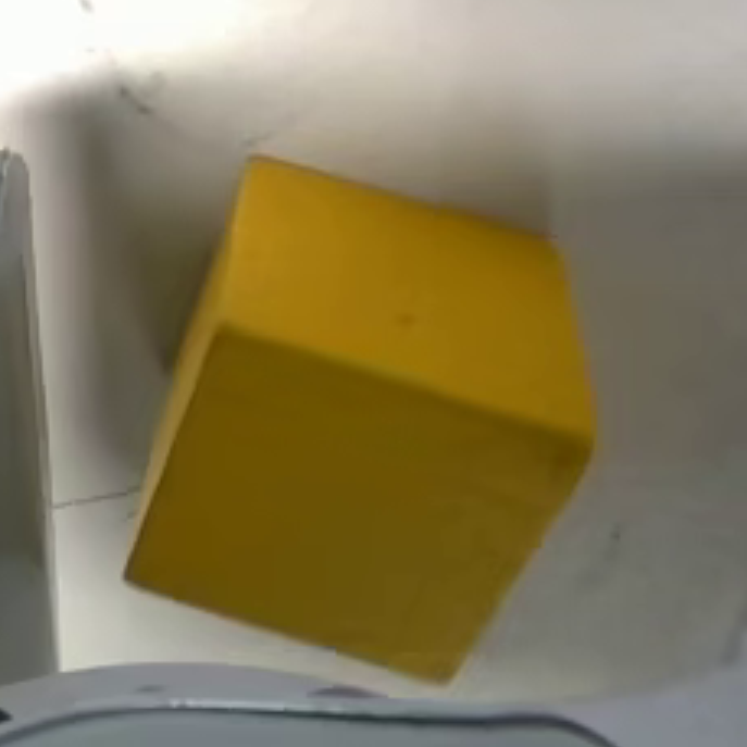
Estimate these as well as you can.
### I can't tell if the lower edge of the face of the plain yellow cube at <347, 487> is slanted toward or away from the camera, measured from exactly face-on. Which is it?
Away.

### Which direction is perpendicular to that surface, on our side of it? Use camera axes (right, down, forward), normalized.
[-0.06, 0.53, -0.85]

